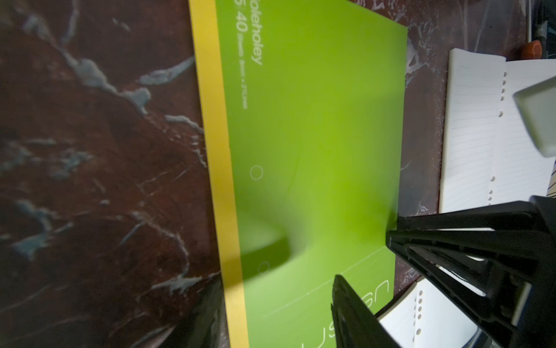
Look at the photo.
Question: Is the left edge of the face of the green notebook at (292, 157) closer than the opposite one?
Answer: yes

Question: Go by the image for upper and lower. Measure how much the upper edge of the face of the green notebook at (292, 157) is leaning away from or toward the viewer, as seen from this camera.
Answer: 4 degrees toward

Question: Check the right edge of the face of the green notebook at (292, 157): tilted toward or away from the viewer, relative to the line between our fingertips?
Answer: away

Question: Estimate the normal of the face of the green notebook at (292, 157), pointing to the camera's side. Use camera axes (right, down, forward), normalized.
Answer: [0.50, 0.13, -0.85]

